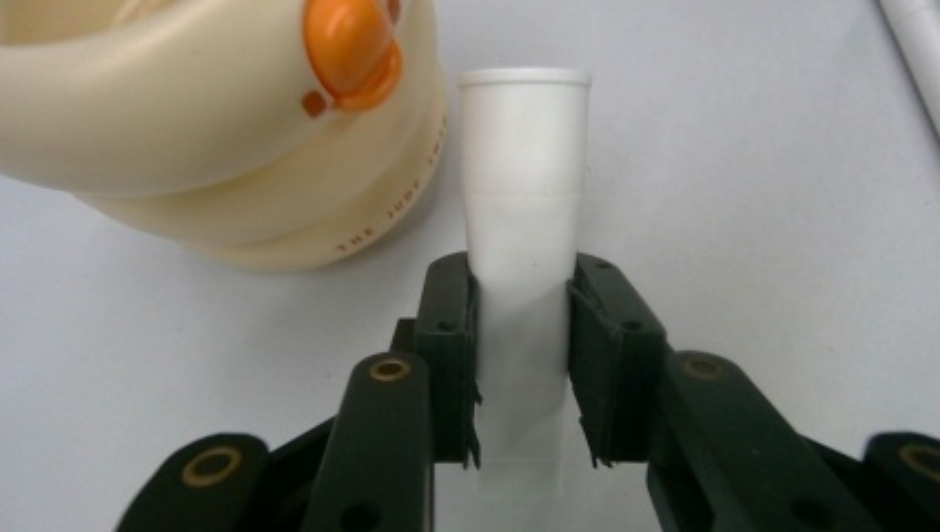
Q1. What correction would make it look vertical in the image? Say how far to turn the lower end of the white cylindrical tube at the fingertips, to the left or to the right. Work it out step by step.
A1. Ends: lower (518, 500); upper (527, 70)
Result: turn it right by 1 degree

